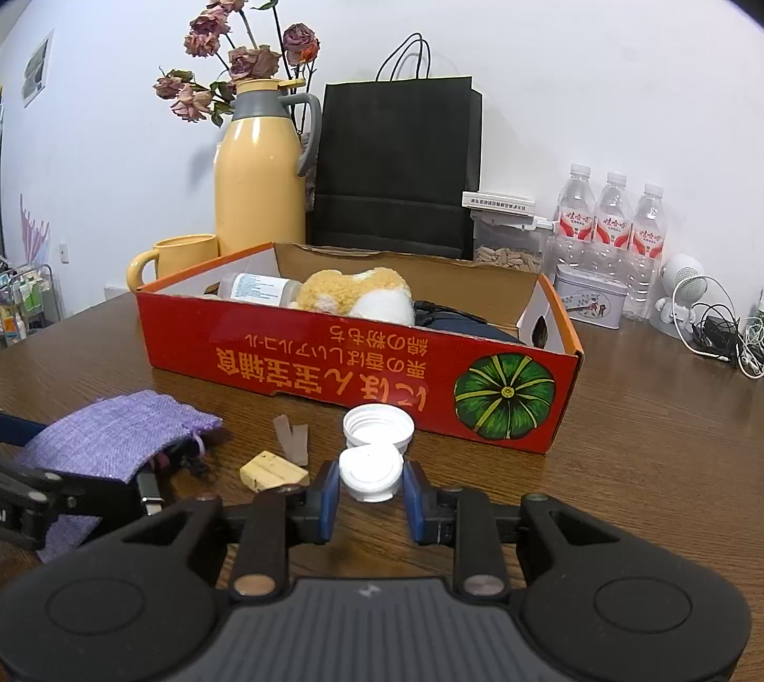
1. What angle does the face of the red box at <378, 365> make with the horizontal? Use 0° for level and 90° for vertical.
88 deg.
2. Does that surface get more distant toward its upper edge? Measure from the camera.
No.
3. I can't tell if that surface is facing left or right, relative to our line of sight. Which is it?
Left.
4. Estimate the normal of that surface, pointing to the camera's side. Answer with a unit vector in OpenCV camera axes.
x=-0.28, y=0.40, z=-0.87
